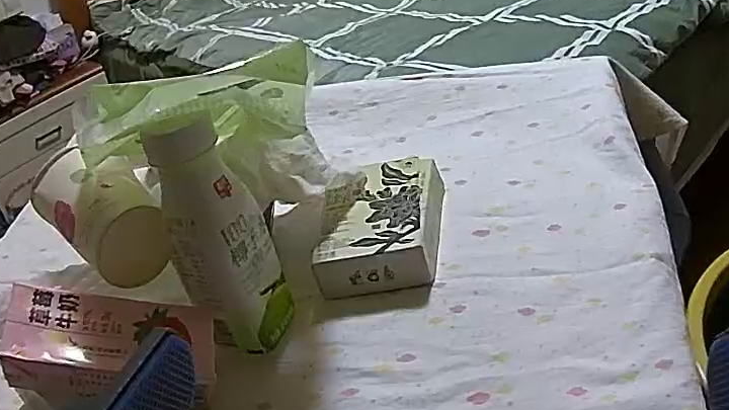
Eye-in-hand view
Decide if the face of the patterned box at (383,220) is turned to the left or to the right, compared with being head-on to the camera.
left
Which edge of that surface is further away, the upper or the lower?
the upper edge
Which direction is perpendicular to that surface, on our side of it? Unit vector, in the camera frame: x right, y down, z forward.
[-0.22, -0.83, -0.51]
